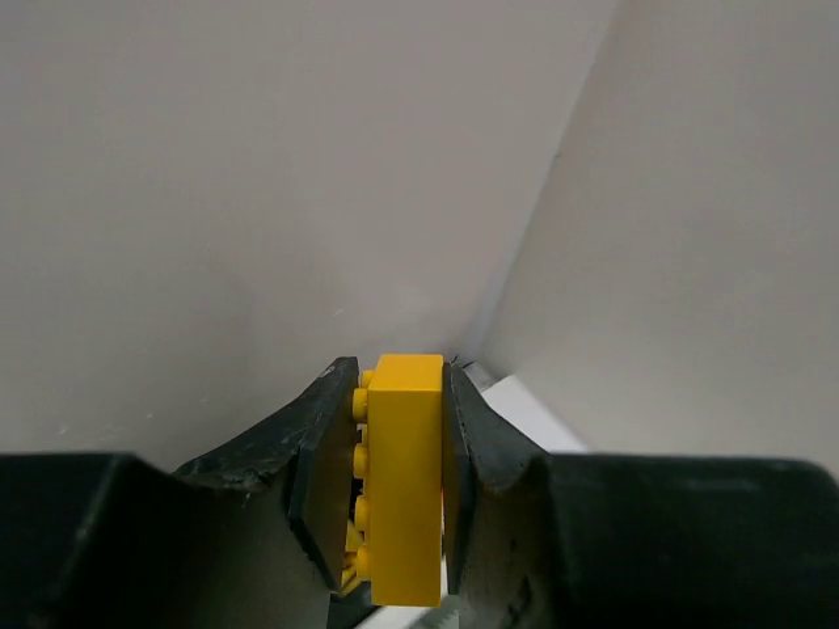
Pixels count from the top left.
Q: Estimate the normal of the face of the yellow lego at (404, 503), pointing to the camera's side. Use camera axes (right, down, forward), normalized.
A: [-0.08, 0.09, -0.99]
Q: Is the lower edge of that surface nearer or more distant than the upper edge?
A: More distant
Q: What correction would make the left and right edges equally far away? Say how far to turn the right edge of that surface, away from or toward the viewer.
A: Turn it 7 degrees away from the viewer
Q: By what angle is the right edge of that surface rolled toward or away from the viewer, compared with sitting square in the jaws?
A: 4 degrees toward the viewer
